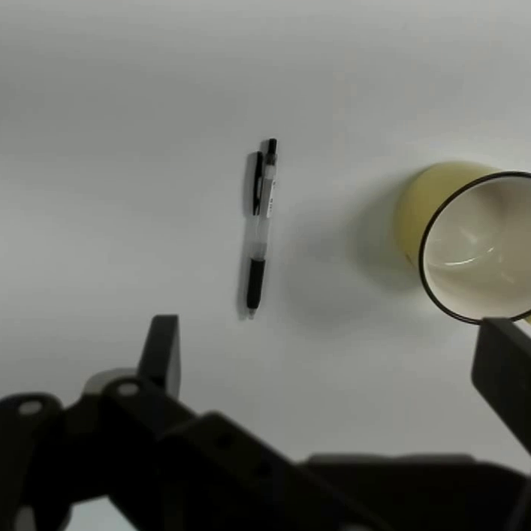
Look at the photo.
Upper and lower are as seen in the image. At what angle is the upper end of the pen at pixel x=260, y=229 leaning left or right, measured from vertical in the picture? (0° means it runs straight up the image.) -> Right by 5°
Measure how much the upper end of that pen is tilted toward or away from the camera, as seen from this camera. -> Toward the camera by 14°
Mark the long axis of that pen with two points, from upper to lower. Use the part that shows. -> x=269, y=138 and x=252, y=318
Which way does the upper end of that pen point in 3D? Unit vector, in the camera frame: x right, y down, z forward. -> [0.09, -0.95, -0.29]
